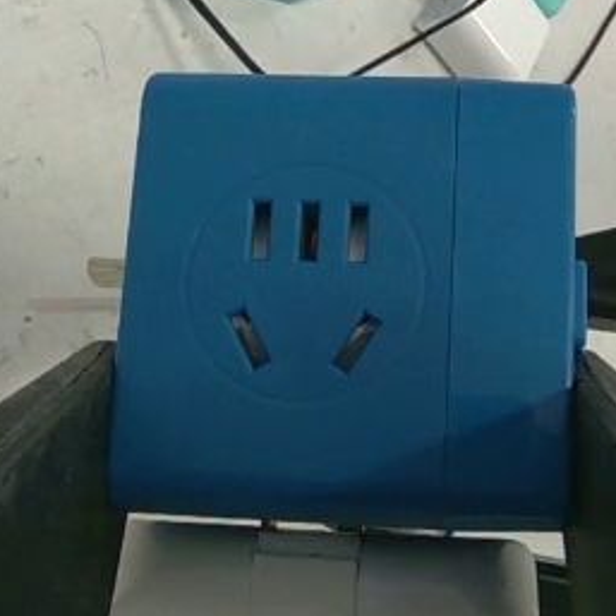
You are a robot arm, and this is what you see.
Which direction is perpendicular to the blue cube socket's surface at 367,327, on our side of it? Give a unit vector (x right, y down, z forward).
[-0.13, -0.23, -0.97]
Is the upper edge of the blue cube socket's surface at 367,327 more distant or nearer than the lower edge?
more distant
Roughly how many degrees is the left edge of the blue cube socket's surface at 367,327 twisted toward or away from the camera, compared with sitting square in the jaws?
3° away from the camera
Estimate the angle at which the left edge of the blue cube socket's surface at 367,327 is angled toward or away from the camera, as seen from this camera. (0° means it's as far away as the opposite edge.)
4° away from the camera
